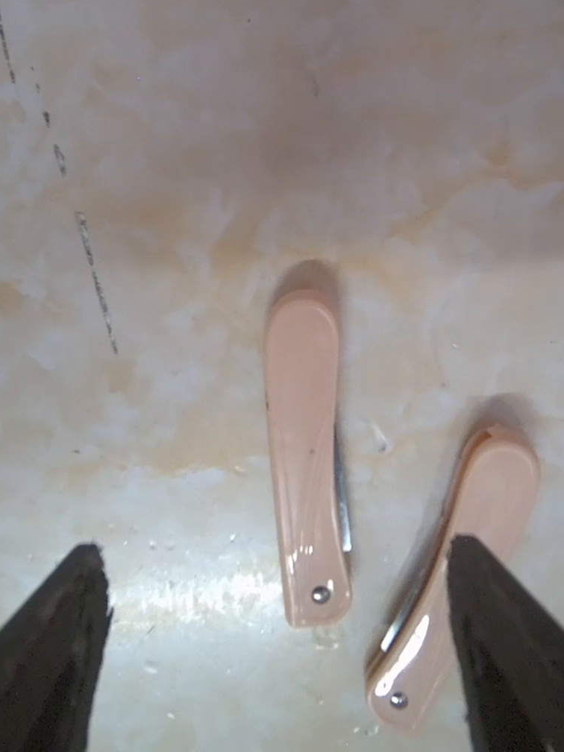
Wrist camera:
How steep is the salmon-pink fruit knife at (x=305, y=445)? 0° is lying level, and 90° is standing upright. 3 degrees.
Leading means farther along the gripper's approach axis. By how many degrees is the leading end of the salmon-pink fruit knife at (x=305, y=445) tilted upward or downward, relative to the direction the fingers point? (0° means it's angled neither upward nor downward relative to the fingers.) 74 degrees up.
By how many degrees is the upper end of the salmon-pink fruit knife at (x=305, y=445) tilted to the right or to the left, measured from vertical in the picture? 4 degrees left.
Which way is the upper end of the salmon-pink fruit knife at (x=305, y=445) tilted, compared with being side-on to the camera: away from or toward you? Toward.
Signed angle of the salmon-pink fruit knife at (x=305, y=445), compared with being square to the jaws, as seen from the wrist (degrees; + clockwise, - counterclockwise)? -5
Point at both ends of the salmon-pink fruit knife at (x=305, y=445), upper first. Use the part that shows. (x=294, y=290) and (x=318, y=626)
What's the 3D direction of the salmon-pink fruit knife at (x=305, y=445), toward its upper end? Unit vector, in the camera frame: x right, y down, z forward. x=-0.08, y=-0.95, z=-0.31
